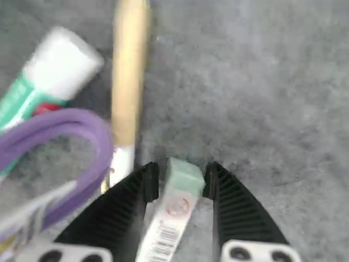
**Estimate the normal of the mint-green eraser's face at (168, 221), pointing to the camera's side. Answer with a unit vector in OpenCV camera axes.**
x=0.02, y=0.31, z=-0.95

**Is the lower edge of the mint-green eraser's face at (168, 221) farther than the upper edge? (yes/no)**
Yes.

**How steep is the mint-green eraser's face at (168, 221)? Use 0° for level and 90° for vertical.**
6 degrees.

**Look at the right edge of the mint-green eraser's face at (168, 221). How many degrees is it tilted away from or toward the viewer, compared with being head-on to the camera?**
Away by 1 degree.

